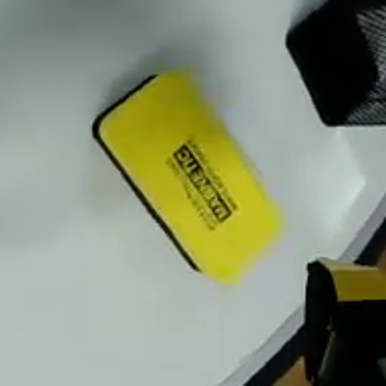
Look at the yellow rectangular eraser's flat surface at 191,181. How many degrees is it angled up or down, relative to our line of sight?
6 deg down
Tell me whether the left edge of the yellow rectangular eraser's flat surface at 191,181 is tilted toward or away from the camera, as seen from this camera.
Toward the camera
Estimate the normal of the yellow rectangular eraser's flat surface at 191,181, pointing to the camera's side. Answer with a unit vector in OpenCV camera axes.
x=0.43, y=0.12, z=-0.90
